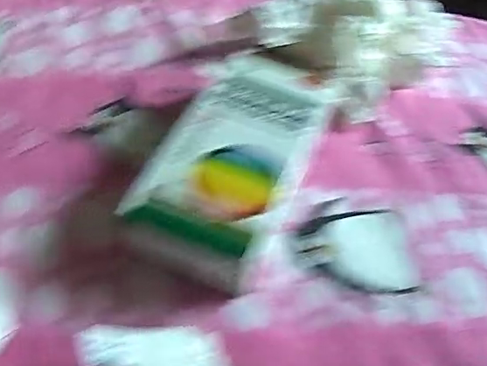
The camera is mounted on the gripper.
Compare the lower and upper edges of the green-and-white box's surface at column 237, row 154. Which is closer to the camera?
the lower edge
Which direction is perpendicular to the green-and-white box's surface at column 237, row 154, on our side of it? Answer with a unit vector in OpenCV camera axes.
[0.10, -0.63, -0.77]
